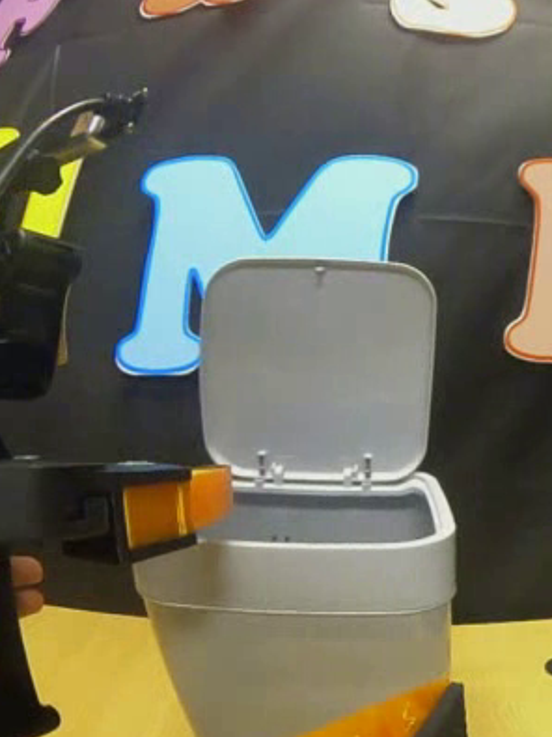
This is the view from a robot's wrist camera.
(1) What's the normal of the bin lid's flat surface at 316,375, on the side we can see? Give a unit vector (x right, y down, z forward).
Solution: [-0.14, 0.15, -0.98]
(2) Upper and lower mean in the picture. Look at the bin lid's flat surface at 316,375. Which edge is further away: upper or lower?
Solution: Lower
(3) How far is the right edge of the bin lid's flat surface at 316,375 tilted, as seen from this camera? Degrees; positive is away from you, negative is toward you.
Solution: -5
